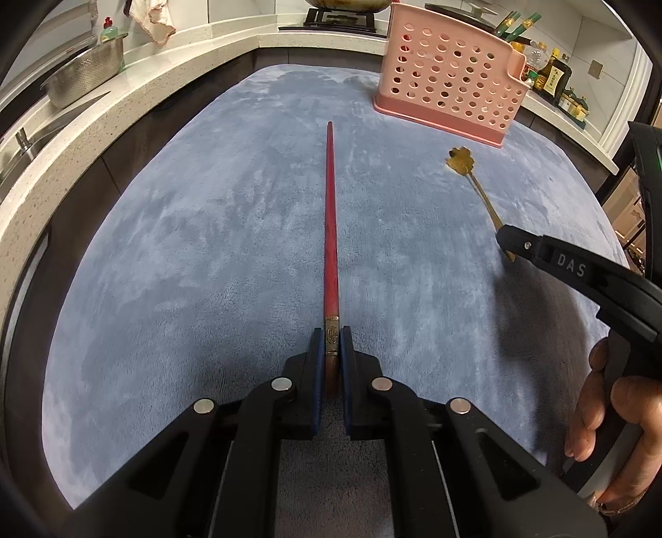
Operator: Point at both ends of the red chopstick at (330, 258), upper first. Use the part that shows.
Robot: (329, 121) and (332, 395)
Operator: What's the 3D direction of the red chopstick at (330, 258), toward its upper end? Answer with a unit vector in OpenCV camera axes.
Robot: x=-0.01, y=-0.86, z=0.51
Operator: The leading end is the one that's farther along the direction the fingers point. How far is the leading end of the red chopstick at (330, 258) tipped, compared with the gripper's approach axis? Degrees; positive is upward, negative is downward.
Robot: 44
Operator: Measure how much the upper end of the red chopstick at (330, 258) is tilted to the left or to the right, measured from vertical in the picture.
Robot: 0 deg
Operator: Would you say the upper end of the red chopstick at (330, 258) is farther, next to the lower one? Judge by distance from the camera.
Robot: yes
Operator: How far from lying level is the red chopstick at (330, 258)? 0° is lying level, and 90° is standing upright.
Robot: 1 deg
